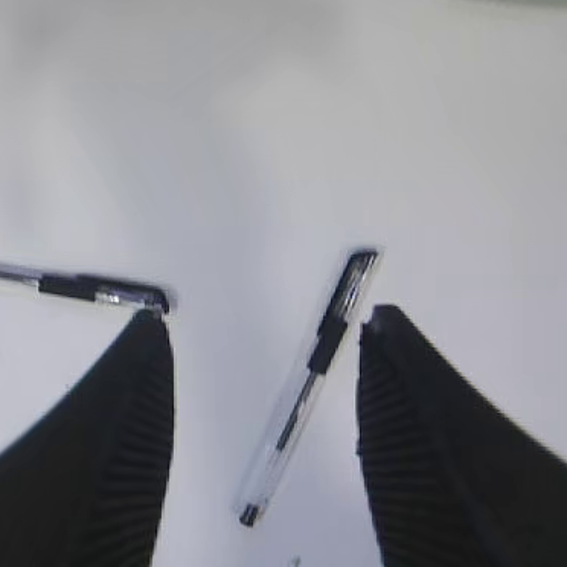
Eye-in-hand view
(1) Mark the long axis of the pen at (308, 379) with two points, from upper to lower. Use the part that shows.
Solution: (369, 247) and (241, 523)
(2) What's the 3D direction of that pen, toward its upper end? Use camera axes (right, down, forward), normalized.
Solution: x=0.42, y=-0.89, z=-0.15
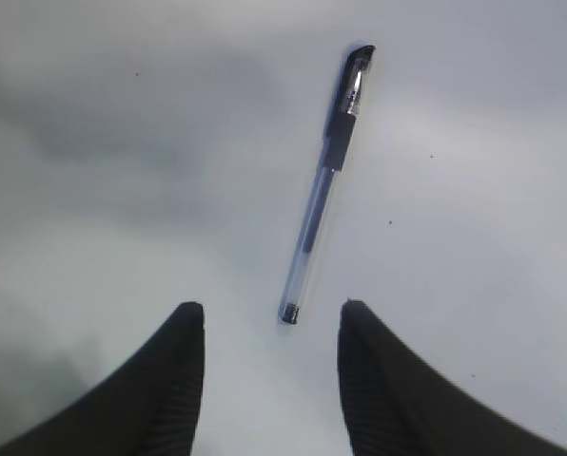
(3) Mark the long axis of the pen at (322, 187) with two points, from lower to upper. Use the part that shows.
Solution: (283, 321) and (364, 44)
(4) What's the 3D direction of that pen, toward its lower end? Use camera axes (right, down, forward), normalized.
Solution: x=-0.28, y=0.96, z=0.01
